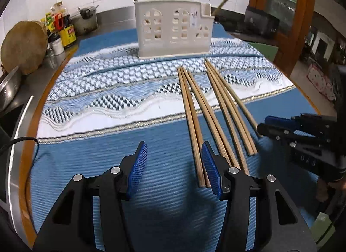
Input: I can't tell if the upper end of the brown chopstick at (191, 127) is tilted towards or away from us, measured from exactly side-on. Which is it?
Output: away
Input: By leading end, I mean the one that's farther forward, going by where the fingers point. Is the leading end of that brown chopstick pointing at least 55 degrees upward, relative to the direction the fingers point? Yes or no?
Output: no
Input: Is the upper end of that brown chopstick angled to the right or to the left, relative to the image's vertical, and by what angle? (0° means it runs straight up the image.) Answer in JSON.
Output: {"direction": "left", "degrees": 11}
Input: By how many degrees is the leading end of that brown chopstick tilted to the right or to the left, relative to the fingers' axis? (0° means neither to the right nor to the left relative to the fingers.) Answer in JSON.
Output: {"direction": "left", "degrees": 6}
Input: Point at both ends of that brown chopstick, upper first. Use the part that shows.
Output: (178, 68) and (202, 187)
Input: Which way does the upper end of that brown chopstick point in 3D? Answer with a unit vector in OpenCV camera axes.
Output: x=-0.09, y=-0.82, z=0.56
